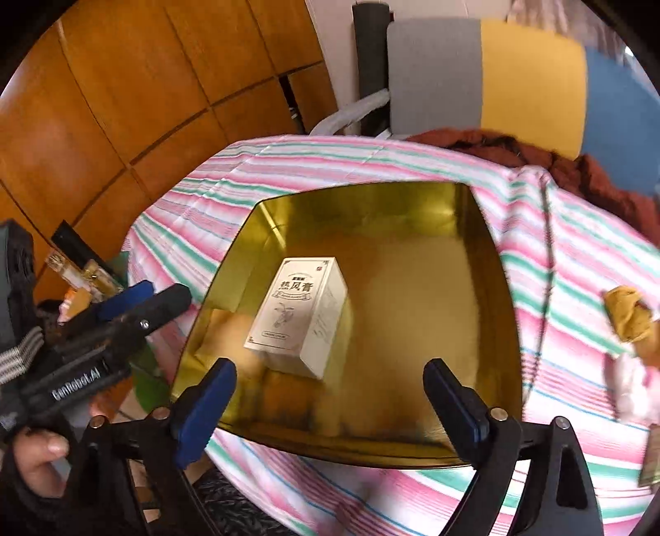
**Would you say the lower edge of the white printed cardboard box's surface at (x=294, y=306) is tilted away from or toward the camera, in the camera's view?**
toward the camera

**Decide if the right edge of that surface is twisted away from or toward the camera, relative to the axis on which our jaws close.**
toward the camera

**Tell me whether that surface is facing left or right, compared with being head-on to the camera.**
left

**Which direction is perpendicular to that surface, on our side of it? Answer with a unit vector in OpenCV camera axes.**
x=-0.24, y=-0.66, z=-0.71

